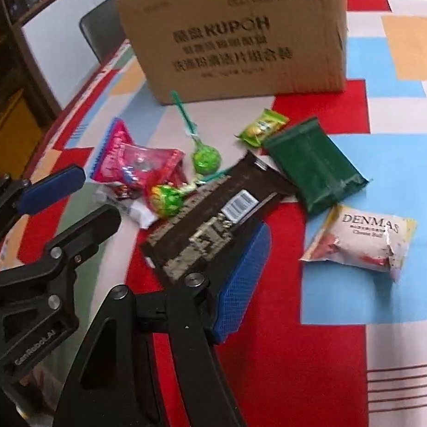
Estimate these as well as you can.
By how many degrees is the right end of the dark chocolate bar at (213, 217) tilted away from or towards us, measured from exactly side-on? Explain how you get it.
Ends: right (277, 164); left (153, 272)
Axis, left to right (right, down, forward): x=0.77, y=-0.64, z=0.00
Result: 0°.
